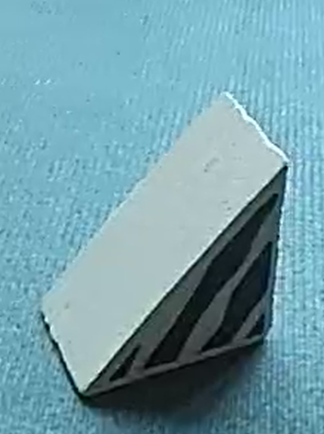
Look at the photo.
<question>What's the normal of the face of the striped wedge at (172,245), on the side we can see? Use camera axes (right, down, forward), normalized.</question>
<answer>[-0.67, -0.43, -0.61]</answer>
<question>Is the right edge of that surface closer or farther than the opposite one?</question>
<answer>Closer</answer>
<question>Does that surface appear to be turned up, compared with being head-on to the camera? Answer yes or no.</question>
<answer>Yes</answer>
